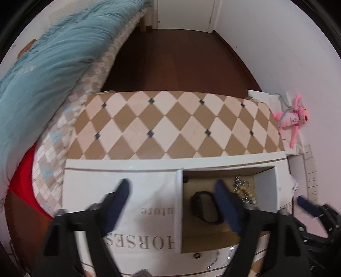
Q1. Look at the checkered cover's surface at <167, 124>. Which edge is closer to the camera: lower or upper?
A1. The lower edge

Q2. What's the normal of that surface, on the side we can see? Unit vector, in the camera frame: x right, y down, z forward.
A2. (0.05, -0.39, -0.92)

